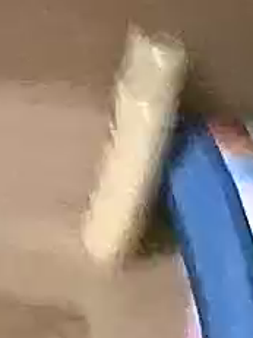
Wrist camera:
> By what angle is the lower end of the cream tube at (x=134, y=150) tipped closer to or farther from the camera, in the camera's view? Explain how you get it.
Ends: lower (x=98, y=266); upper (x=165, y=32)
Axis, upper to lower (right, down, forward): x=-0.26, y=0.84, z=0.47
Result: Farther from the camera by 27°
